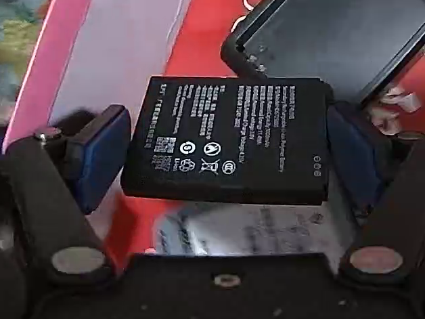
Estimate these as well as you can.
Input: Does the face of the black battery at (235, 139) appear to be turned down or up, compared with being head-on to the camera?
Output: Up.
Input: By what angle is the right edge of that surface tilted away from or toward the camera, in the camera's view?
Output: Toward by 6 deg.
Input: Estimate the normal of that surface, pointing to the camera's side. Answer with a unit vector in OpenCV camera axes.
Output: [-0.12, -0.43, -0.89]
